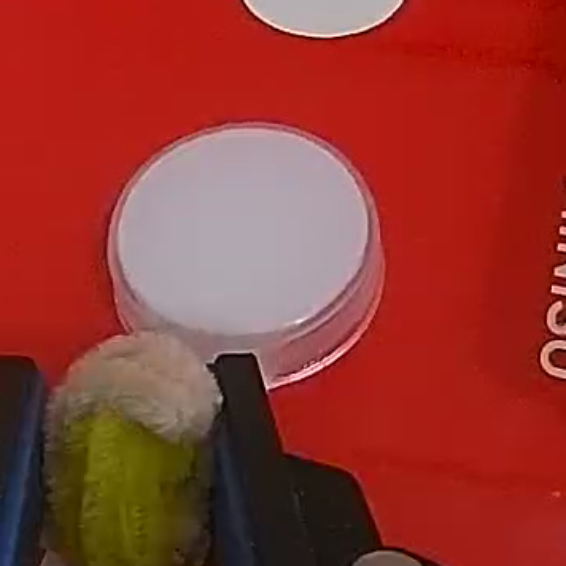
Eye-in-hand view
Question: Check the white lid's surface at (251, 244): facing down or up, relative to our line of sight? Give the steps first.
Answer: Normal (right, down, forward): (-0.07, -0.50, -0.86)
Result: up

